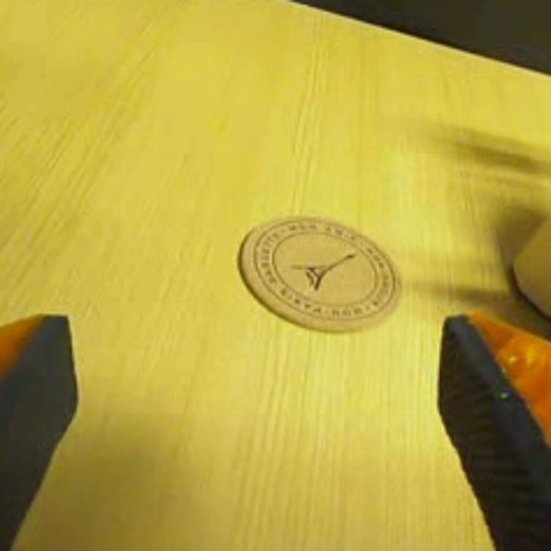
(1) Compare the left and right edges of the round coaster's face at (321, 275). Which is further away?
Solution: Right
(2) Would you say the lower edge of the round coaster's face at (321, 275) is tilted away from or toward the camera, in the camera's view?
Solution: Toward
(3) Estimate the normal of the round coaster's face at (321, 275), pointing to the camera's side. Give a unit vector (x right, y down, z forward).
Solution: [0.28, -0.62, -0.73]
